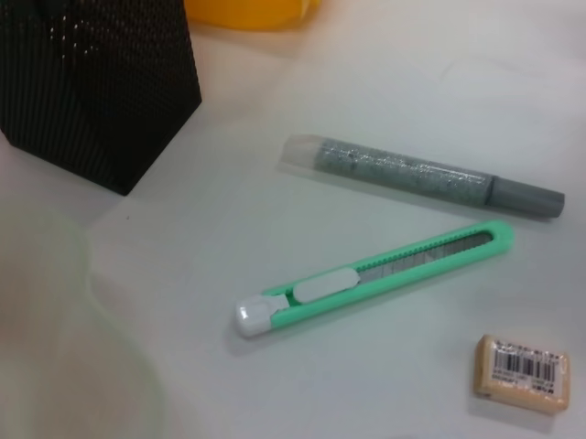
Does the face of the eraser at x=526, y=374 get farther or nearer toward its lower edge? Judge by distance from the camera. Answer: nearer
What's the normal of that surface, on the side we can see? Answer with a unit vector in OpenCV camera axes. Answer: x=0.00, y=-0.53, z=-0.85
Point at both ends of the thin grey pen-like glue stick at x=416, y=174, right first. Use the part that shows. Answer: x=563, y=208 and x=284, y=144
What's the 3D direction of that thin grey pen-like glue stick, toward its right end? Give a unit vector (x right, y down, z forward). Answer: x=0.95, y=0.25, z=-0.18
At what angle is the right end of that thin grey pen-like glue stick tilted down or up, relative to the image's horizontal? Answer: 13 deg down
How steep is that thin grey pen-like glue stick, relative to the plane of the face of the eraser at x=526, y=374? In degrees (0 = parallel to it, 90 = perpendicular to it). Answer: 1 deg
